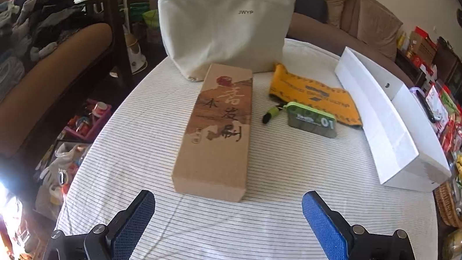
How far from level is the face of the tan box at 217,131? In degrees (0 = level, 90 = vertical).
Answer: 0 degrees
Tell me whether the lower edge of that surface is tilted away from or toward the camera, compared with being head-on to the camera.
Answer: toward
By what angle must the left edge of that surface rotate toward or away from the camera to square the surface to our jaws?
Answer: turn it 6 degrees away from the camera
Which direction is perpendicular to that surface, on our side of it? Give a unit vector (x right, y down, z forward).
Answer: (0.13, -0.63, -0.76)
